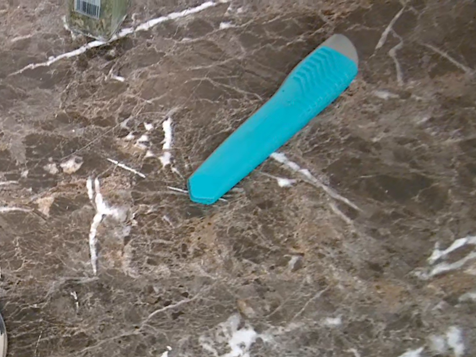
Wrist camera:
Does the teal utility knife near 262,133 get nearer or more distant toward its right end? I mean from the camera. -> more distant
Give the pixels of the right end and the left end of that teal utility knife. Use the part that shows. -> 355,46 and 192,199
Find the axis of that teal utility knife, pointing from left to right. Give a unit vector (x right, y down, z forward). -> (0.57, -0.55, 0.61)
